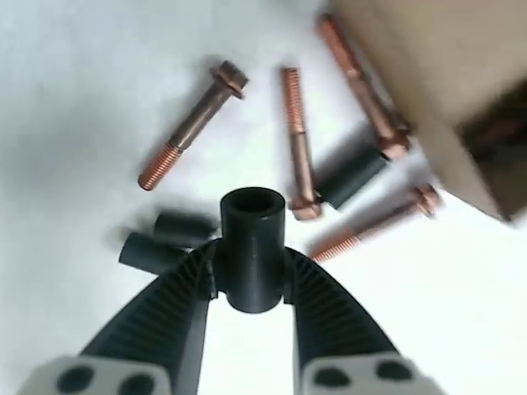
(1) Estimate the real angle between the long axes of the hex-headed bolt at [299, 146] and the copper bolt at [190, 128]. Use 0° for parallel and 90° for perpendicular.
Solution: 50 degrees
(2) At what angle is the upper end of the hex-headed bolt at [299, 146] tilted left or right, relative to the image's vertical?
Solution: Left by 7 degrees
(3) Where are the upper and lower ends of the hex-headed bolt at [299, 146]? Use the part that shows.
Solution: [289, 67] and [308, 220]
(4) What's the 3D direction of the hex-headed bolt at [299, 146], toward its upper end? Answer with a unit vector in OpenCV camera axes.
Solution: (-0.15, -0.97, -0.21)
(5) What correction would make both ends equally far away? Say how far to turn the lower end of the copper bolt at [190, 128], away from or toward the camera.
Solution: Turn it toward the camera by 16 degrees
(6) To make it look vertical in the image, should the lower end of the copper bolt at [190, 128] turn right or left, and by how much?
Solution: Turn it right by 39 degrees
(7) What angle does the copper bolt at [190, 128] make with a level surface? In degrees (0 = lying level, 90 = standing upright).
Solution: 4 degrees
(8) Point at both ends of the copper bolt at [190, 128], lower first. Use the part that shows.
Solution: [142, 188] and [237, 68]
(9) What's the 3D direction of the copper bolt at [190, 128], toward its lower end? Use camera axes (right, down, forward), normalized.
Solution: (-0.65, 0.70, 0.28)
